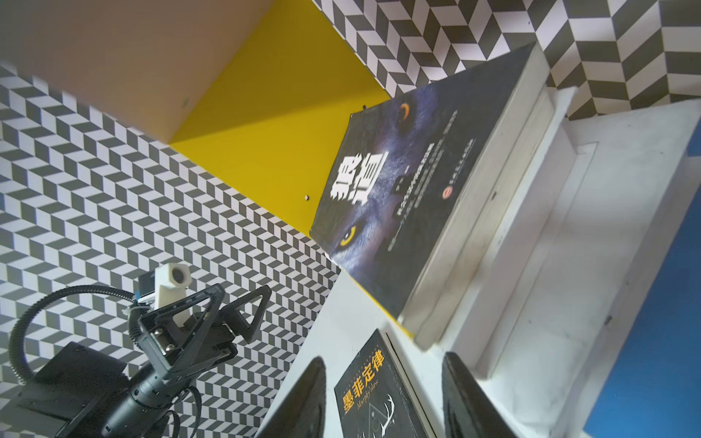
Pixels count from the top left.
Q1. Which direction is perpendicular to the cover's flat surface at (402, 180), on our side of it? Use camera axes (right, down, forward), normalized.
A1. x=-0.79, y=-0.41, z=-0.46

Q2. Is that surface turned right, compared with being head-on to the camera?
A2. No.

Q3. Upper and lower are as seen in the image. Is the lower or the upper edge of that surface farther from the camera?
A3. Upper.

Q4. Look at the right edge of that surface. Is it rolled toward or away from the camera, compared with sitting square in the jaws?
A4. Toward.

